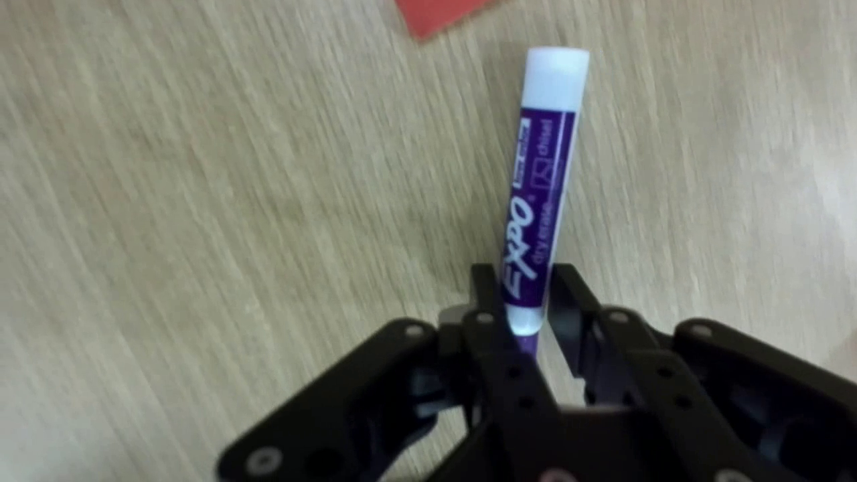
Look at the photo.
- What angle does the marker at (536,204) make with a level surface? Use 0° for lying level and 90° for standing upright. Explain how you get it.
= Ends: lower (516,352); upper (557,47)
Axis, upper to lower (right, down, forward): (-0.05, 0.94, 0.34)
Up: (0.01, 0.29, -0.96)
Result: 3°.
